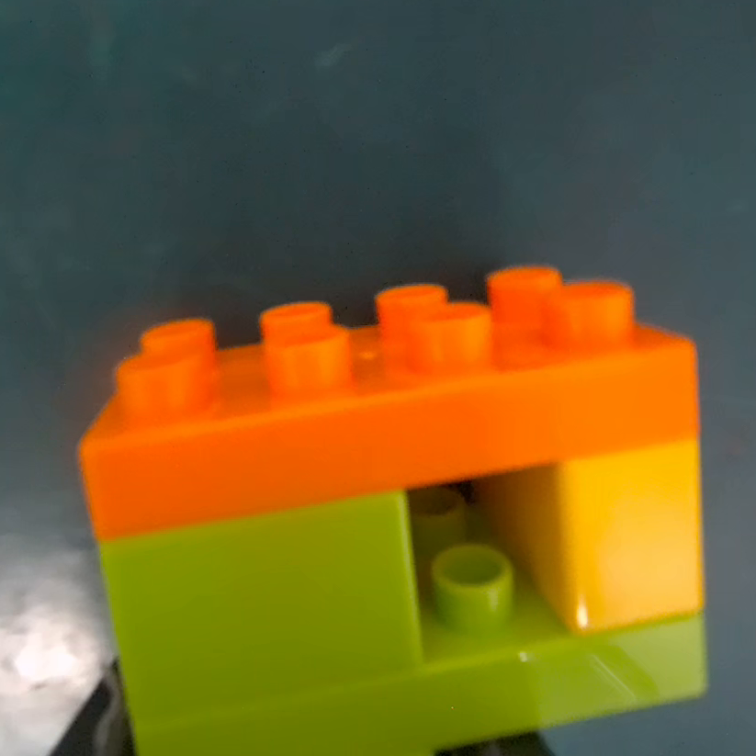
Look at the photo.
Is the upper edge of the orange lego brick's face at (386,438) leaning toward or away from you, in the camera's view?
toward
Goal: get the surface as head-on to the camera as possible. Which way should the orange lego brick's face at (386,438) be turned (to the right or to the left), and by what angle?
turn it 15 degrees left
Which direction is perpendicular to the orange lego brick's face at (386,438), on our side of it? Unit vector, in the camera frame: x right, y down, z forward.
x=0.23, y=0.22, z=-0.95
